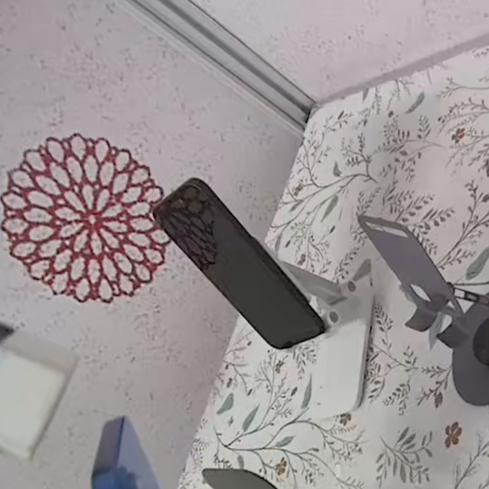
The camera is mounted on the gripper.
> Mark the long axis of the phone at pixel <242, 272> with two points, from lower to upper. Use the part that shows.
<308, 345> and <170, 192>
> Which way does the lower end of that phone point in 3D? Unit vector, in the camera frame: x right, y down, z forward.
[0.67, 0.73, 0.17]
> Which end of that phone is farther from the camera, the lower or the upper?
Lower.
